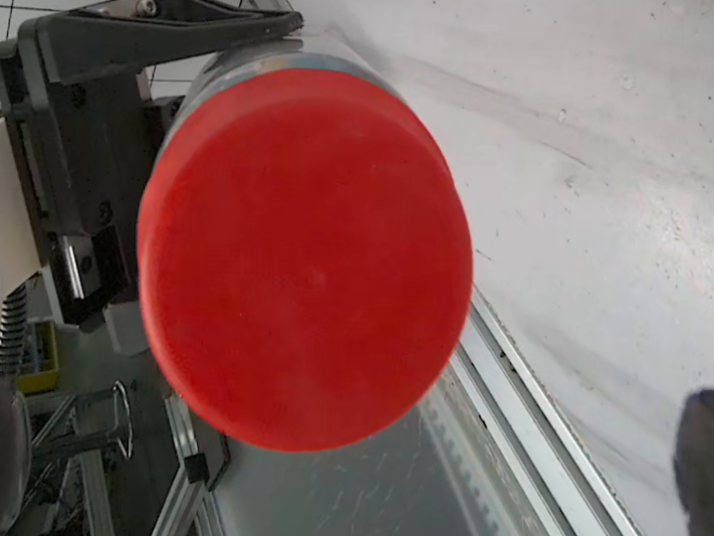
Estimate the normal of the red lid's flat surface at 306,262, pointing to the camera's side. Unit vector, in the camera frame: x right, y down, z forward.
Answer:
[0.15, 0.34, -0.93]
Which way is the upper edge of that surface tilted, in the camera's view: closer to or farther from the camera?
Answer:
closer
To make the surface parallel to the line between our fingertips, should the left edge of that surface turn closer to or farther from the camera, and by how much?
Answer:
turn it 8 degrees farther from the camera
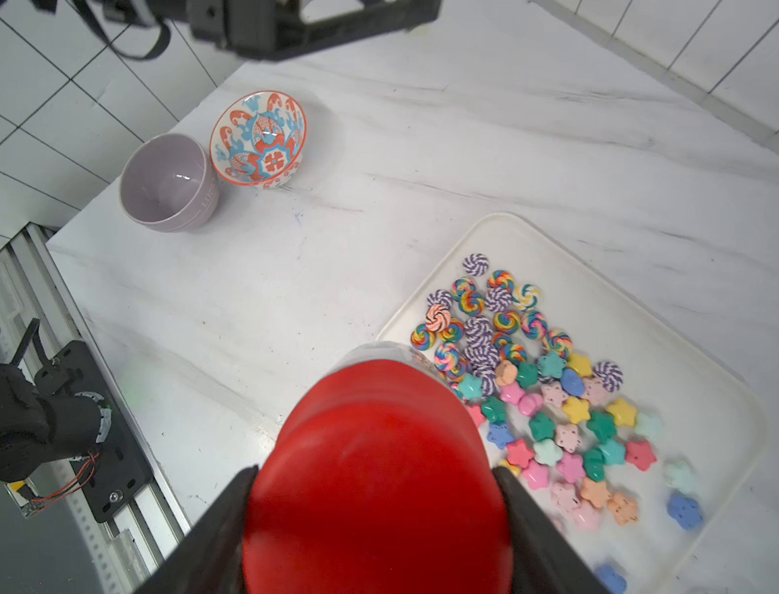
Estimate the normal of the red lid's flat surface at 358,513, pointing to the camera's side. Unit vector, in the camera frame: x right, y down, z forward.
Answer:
[-0.08, -0.14, -0.99]
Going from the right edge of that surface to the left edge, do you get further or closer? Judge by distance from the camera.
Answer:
further
